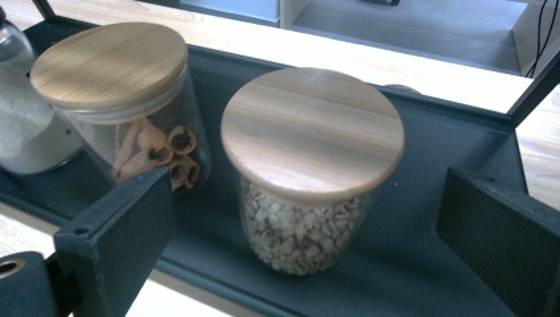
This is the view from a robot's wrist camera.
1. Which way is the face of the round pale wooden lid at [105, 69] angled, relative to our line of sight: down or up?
up
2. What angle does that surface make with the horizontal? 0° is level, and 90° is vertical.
0 degrees
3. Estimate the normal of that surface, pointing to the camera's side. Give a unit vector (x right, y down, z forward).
x=0.01, y=-0.63, z=-0.78
